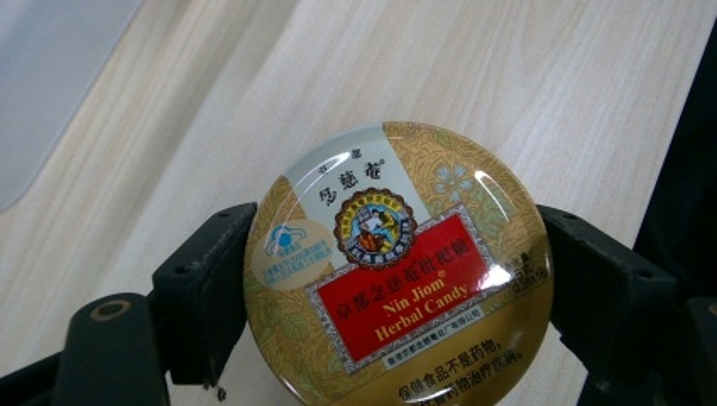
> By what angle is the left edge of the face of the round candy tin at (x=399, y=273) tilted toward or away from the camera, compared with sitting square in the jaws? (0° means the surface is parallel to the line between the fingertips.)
0°.
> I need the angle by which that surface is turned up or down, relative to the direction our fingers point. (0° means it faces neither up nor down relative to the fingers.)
Up by 22°.
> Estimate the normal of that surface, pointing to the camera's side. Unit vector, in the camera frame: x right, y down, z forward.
(0.01, -0.08, -1.00)
